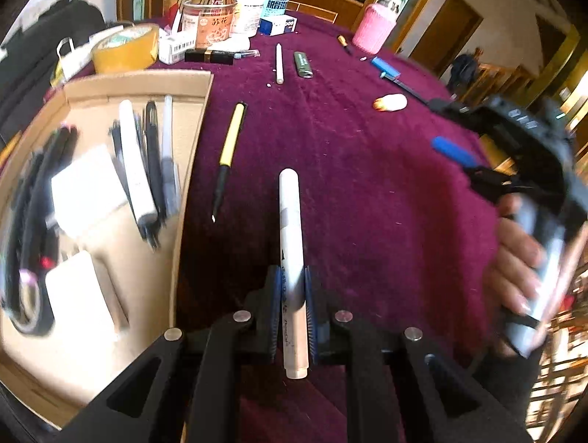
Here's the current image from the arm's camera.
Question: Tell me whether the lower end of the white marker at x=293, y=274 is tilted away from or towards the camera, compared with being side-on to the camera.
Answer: towards

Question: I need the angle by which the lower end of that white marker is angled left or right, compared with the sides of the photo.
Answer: right by 2 degrees

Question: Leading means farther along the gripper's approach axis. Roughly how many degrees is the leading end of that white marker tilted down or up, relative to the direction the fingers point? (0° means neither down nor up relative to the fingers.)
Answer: up by 45 degrees

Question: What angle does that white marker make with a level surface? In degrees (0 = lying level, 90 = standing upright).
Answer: 3 degrees

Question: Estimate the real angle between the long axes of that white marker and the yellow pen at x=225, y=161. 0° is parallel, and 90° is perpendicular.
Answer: 5 degrees

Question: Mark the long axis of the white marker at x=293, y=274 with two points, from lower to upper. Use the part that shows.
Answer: x=297, y=378 and x=289, y=169

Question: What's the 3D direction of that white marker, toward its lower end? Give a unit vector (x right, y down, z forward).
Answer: x=0.04, y=0.89, z=-0.46

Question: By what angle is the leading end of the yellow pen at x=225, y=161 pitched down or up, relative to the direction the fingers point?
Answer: up by 49 degrees

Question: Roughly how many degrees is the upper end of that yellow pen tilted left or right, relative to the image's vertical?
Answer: right by 13 degrees

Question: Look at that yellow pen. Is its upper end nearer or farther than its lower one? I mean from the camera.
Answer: farther

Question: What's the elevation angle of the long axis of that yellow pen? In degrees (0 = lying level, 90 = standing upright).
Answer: 2 degrees

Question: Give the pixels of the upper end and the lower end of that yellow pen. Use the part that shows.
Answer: x=242, y=101 and x=213, y=222

